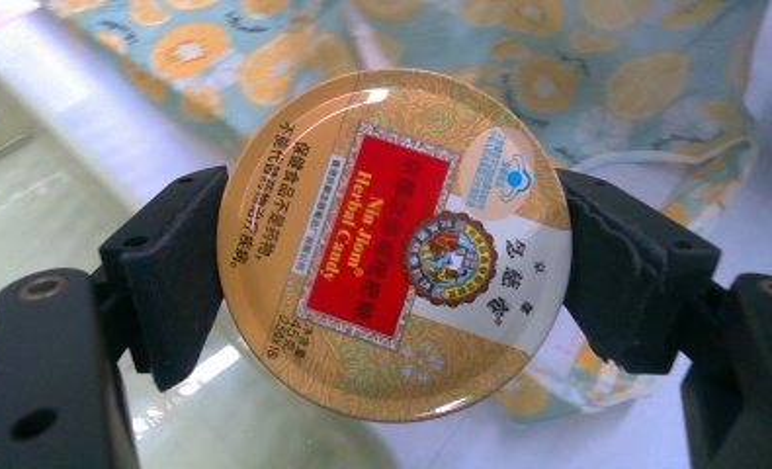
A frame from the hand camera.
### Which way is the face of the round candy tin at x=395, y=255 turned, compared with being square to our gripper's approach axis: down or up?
up

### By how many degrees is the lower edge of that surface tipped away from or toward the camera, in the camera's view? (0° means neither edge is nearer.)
1 degree toward the camera

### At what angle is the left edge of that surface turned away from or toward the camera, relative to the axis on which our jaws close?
1 degree away from the camera

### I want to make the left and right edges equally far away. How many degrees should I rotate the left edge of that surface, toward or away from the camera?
turn it 4 degrees away from the camera

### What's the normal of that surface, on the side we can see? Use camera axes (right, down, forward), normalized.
x=0.05, y=-0.06, z=-1.00

